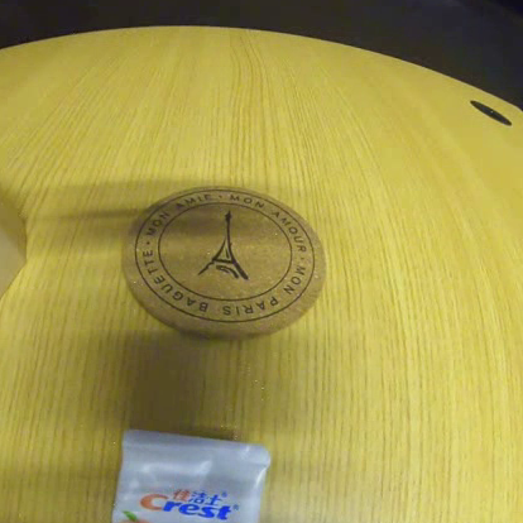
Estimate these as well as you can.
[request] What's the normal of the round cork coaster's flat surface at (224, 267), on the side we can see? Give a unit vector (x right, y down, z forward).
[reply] [0.15, -0.58, -0.80]
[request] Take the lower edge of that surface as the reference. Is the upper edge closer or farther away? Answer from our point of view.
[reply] farther away
